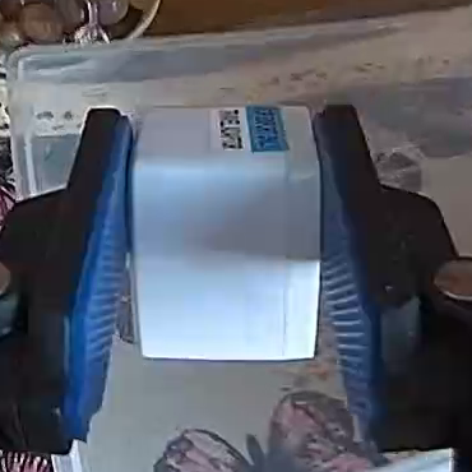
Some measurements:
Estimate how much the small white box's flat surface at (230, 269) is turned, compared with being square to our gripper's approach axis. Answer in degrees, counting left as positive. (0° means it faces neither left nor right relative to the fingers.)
-4
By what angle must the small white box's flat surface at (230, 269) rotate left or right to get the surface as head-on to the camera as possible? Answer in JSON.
{"turn": "left", "degrees": 7}
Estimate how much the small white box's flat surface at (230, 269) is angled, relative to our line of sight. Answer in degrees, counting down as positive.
40
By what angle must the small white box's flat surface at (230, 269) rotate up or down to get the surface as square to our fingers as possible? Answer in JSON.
{"turn": "none", "degrees": 0}
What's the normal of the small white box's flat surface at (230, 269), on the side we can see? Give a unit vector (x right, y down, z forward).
[0.10, 0.61, -0.79]
